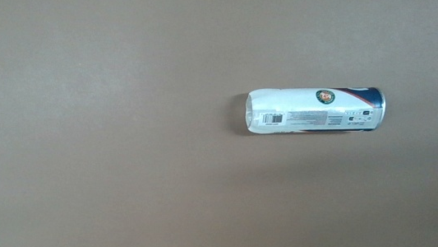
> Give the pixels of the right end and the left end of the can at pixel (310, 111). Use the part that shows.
(385, 109) and (245, 113)
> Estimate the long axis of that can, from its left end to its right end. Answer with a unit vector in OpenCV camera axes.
[1.00, -0.02, 0.10]
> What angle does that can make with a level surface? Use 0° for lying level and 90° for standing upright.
0°
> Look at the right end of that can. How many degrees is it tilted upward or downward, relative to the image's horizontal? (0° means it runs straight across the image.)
1° up
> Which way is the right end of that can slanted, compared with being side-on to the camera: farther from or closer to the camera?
farther
